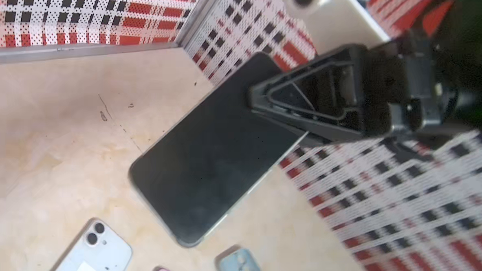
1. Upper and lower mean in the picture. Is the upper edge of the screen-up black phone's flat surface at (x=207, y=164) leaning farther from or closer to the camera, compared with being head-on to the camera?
Farther from the camera
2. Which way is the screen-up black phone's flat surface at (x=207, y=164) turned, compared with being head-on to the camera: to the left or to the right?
To the right
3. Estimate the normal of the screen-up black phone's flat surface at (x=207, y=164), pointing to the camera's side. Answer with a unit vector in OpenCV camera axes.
[0.41, -0.27, -0.87]
